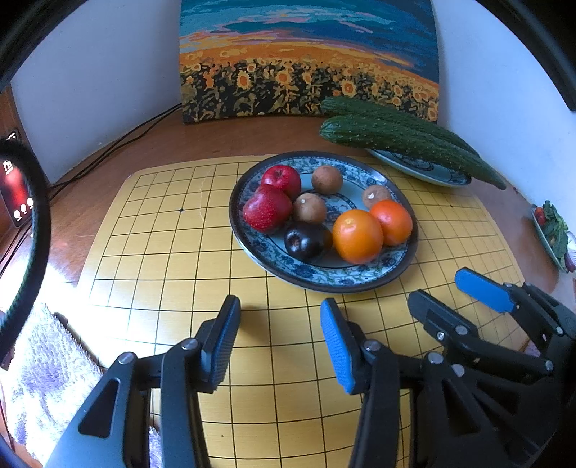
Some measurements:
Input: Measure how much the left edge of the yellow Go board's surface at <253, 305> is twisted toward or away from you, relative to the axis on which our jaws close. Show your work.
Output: Normal (right, down, forward): (0.05, -0.63, -0.77)
Line between the fingertips: (1.00, 0.01, 0.05)
Result: 0 deg
